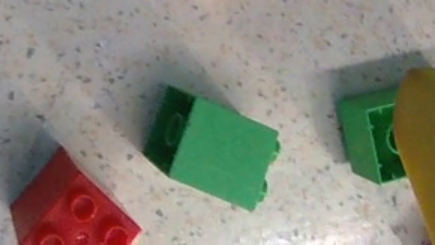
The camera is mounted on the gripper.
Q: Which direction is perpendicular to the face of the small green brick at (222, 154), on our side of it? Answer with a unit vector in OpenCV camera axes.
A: x=0.40, y=0.19, z=-0.89
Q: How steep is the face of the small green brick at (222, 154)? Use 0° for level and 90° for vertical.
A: 1 degree
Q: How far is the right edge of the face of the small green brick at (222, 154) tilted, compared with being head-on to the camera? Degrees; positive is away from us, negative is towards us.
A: 25
